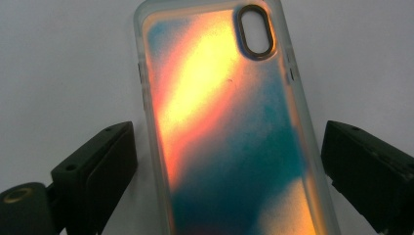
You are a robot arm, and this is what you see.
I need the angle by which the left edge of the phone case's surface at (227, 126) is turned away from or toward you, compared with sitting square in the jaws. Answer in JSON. {"direction": "toward", "degrees": 4}
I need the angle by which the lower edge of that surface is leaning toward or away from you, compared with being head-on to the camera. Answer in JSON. {"direction": "toward", "degrees": 8}
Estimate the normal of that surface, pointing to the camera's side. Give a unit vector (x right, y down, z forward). x=0.06, y=-0.18, z=-0.98
